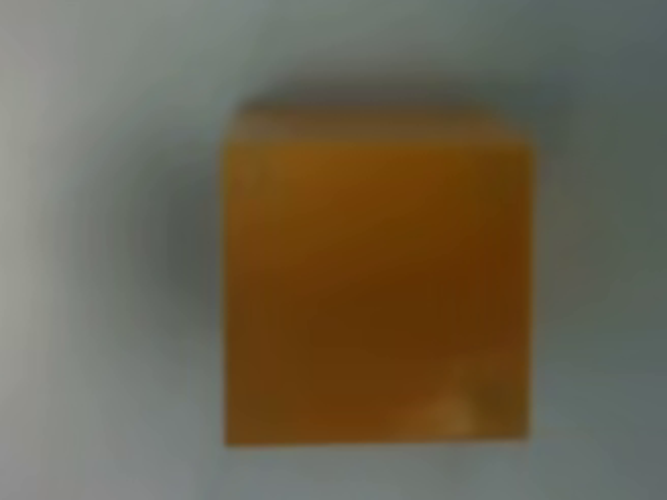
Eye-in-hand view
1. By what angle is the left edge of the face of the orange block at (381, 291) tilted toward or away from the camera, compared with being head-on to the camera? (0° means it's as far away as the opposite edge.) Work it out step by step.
Normal (right, down, forward): [0.03, 0.17, -0.99]
Result: 4° toward
